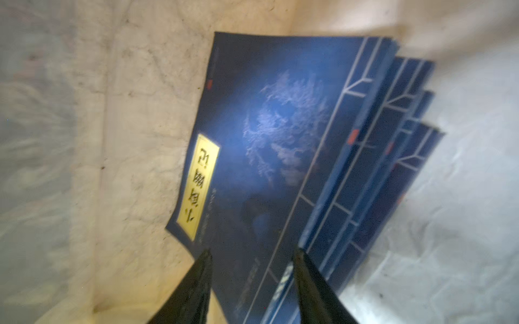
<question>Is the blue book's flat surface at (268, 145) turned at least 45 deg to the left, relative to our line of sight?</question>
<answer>No.</answer>
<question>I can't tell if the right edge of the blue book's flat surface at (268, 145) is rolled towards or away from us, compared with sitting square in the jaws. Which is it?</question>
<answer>Towards us.</answer>
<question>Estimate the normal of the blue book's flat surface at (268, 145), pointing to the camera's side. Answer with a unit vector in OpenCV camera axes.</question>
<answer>x=-0.63, y=0.02, z=-0.78</answer>
